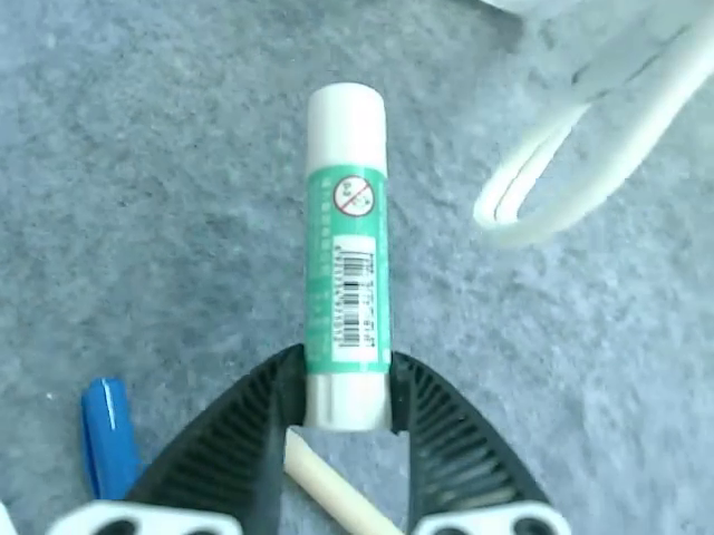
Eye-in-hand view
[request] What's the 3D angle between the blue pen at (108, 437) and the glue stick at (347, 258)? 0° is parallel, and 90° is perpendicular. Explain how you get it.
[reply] Ends: upper (99, 378); lower (118, 499)
Axis, lower to upper (right, down, forward): x=-0.25, y=-0.95, z=0.20
Other ends: upper (341, 84); lower (352, 430)
Other axis, lower to upper: x=-0.03, y=-0.99, z=0.14
Result: 13°
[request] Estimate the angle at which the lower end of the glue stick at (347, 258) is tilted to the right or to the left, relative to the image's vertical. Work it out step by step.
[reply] Ends: lower (352, 430); upper (341, 84)
Result: 2° to the right
